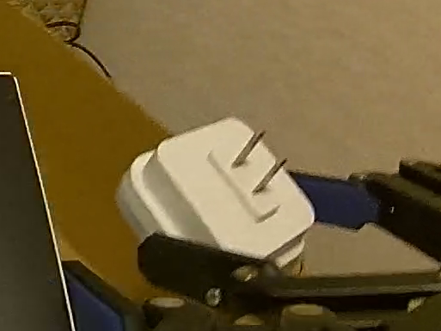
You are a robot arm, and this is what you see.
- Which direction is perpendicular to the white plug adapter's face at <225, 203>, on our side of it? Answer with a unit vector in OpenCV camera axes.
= [0.40, -0.61, -0.68]
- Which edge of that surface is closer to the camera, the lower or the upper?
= The lower edge.
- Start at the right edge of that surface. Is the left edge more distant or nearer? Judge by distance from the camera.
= Nearer.
